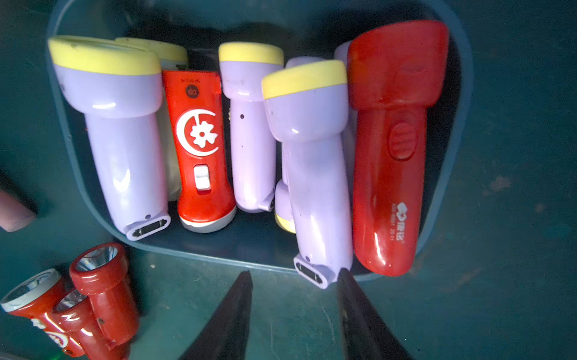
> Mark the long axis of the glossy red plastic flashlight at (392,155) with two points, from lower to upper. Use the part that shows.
(385,275) and (400,22)
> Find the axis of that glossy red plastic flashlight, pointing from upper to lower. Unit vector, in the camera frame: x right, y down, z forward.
[0.07, 0.96, 0.29]
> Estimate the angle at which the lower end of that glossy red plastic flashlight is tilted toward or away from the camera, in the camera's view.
14° away from the camera.
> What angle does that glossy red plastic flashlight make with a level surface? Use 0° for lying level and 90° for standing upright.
2°.
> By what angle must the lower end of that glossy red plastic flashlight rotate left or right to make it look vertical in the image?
Turn it 3° right.
